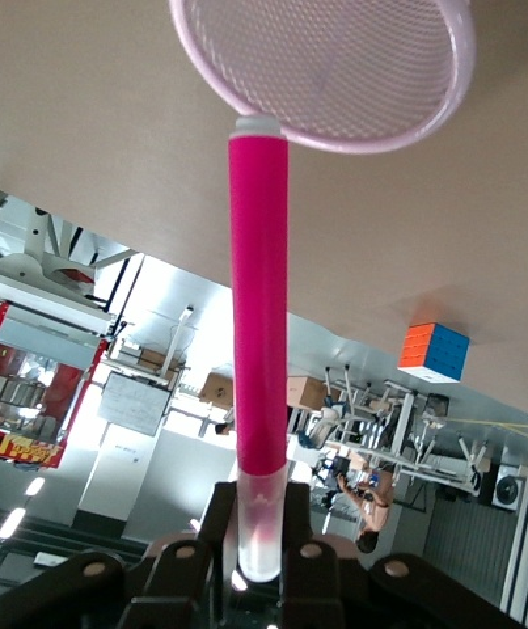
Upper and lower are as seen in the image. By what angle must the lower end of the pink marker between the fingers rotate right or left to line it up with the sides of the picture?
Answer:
turn it 1° left
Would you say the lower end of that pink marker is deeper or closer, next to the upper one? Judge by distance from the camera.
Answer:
deeper
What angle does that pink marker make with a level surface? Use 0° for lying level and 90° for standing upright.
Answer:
55°
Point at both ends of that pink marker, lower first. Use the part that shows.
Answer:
(262, 581) and (258, 118)
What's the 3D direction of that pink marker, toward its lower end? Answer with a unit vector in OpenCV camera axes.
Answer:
(0.01, 0.95, 0.30)
